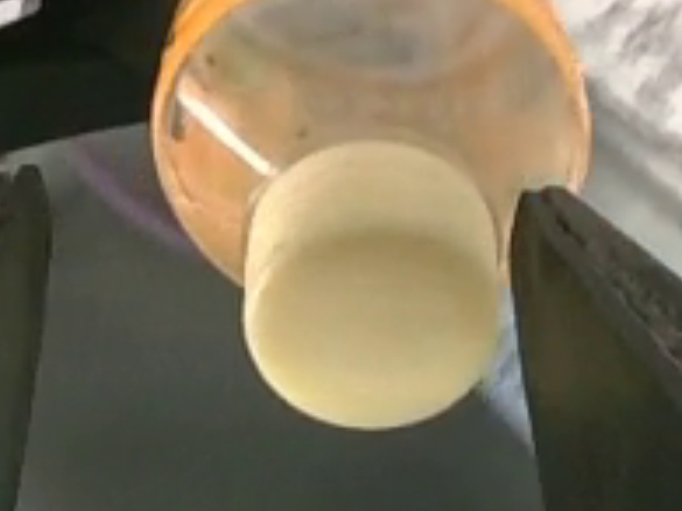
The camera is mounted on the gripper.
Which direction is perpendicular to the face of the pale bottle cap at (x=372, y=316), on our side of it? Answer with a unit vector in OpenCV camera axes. x=-0.07, y=0.33, z=-0.94
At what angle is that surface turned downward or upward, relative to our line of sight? 22° downward
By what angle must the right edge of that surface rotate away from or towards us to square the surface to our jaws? Turn it 6° away from us
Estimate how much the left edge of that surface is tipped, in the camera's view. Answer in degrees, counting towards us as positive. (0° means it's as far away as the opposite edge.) -3
